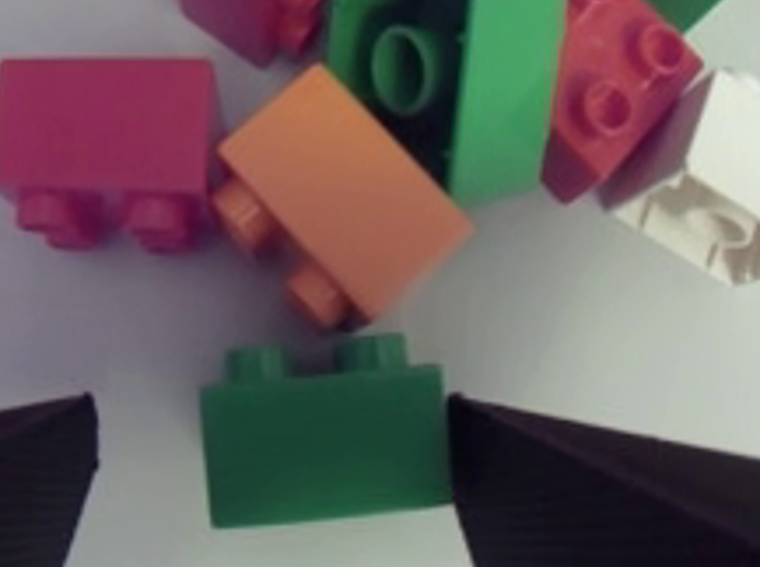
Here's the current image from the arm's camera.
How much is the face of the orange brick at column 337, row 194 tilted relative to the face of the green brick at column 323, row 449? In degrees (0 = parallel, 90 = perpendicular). 3 degrees
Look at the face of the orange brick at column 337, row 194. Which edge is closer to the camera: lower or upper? the lower edge
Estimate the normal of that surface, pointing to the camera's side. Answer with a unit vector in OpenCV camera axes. x=0.10, y=-0.08, z=-0.99
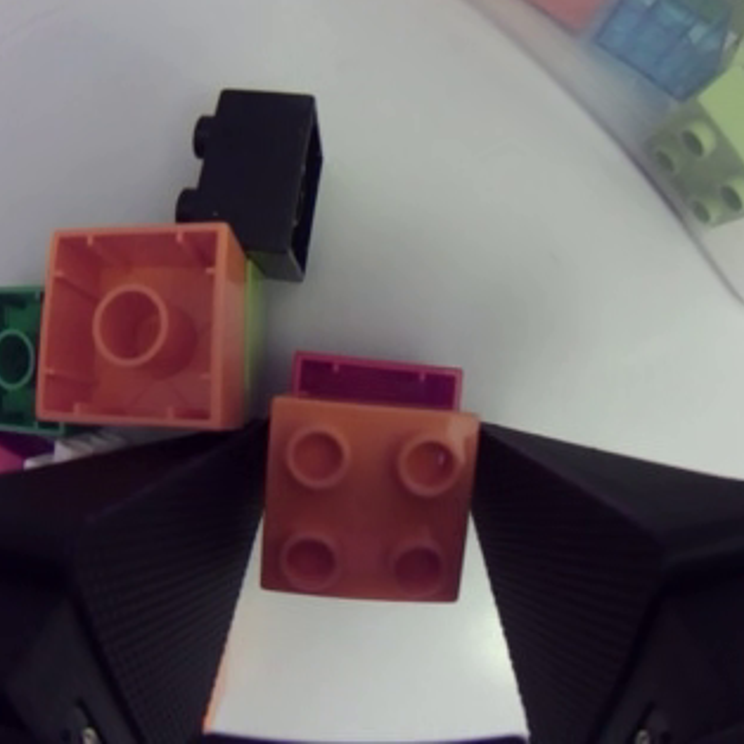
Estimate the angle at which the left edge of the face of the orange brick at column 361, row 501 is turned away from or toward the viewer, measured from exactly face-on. 5 degrees away from the viewer
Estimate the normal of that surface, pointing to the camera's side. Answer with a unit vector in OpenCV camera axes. x=-0.06, y=0.12, z=-0.99
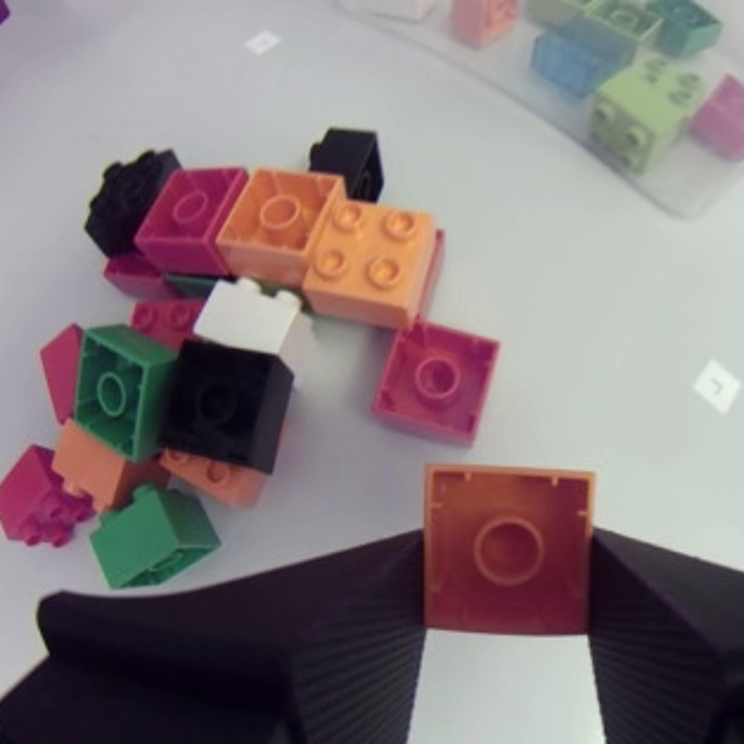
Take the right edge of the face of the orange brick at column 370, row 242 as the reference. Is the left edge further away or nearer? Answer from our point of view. further away
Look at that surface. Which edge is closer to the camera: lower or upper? the lower edge
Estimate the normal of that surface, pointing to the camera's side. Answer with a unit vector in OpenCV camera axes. x=-0.17, y=-0.28, z=-0.94
